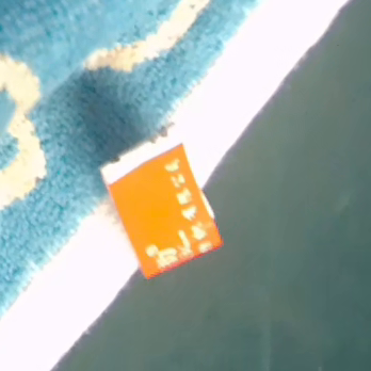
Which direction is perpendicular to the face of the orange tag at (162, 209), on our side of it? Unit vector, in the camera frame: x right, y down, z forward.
(0.42, 0.41, -0.81)

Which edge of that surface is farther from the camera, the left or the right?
right

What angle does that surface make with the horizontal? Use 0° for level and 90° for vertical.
7°

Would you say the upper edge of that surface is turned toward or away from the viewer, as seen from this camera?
toward

